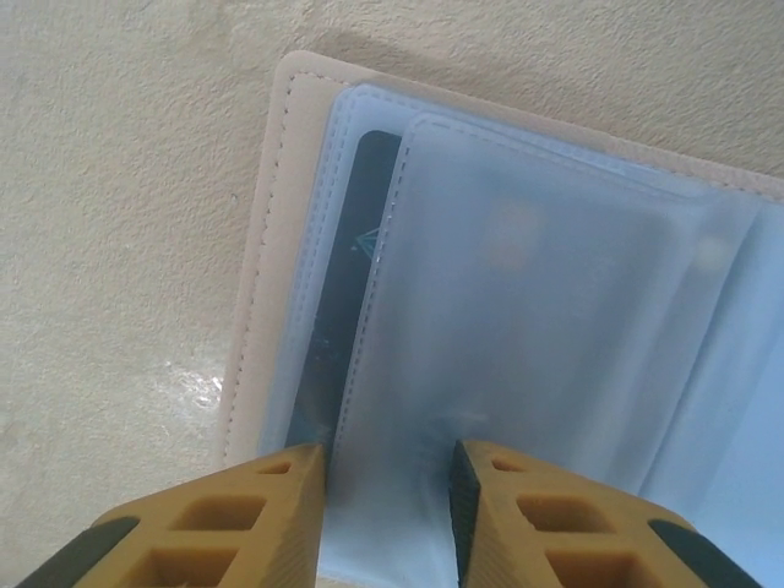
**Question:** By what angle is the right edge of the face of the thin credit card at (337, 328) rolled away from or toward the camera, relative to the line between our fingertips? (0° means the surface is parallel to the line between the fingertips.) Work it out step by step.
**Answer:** Normal (right, down, forward): x=-0.19, y=0.17, z=-0.97
Line between the fingertips: x=1.00, y=0.00, z=-0.01
Result: toward by 10 degrees

